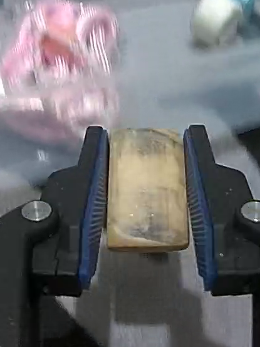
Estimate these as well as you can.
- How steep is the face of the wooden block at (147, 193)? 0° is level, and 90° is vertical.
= 11 degrees
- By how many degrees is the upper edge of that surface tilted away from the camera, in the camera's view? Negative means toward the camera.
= 18
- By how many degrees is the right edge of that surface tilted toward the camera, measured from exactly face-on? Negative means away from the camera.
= -2
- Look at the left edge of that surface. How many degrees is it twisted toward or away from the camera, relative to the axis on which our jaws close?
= 1 degree toward
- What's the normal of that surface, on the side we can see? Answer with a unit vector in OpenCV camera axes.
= x=0.00, y=-0.36, z=-0.93
